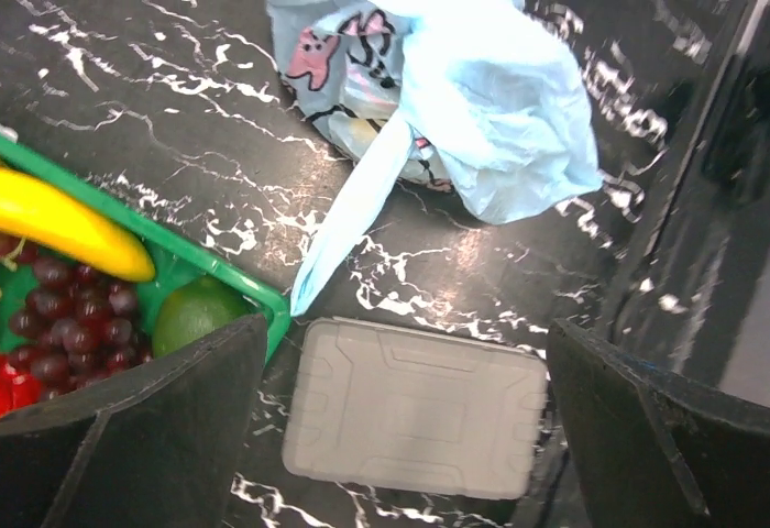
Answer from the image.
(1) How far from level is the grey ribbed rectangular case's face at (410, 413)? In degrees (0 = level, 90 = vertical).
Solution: 0°.
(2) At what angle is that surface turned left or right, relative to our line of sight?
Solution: Right by 11°.
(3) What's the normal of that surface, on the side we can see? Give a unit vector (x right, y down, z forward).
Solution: (0.13, 0.00, -0.99)
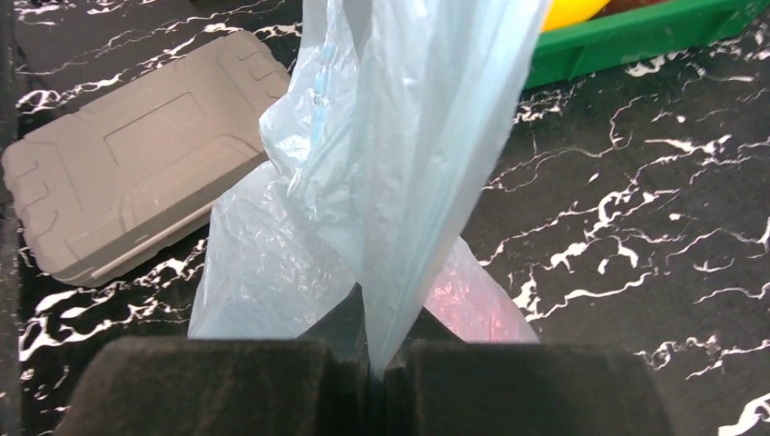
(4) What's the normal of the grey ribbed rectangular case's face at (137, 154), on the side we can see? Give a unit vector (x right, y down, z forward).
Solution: (-0.04, -0.43, -0.90)
